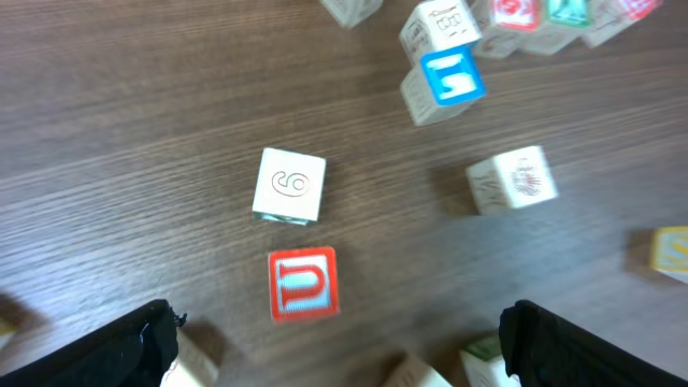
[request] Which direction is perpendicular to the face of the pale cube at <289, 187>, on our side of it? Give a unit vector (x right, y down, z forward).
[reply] (0.17, -0.15, -0.97)
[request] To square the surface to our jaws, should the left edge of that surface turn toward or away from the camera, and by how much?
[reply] Turn it 10° away from the camera
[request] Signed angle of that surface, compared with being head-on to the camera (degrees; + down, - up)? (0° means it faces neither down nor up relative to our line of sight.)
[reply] -10
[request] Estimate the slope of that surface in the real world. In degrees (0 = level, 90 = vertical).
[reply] 2°
